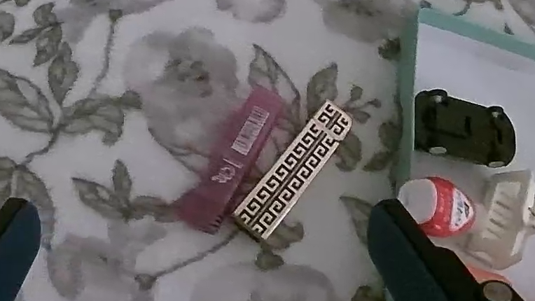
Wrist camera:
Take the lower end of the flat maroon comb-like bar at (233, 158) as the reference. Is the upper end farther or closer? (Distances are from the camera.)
Farther.

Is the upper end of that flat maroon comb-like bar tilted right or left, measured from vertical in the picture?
Right.

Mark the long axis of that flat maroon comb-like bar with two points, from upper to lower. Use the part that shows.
(272, 88) and (193, 227)

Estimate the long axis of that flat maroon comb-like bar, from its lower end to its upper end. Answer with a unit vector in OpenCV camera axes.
[0.43, -0.83, 0.35]

